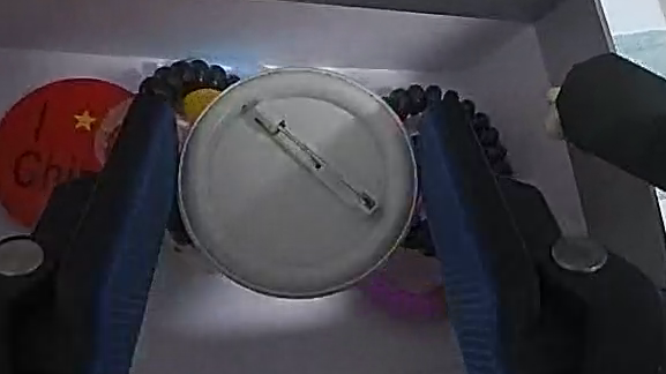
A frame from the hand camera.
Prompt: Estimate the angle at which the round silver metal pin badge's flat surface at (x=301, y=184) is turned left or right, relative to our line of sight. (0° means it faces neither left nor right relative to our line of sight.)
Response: 0°.

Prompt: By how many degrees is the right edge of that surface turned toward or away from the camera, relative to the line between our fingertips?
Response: Toward by 1°.

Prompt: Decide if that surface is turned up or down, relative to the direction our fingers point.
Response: Up.

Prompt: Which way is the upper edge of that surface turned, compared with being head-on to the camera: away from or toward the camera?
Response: Away.

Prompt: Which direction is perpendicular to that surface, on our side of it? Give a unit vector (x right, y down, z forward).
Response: (0.05, -0.14, -0.99)

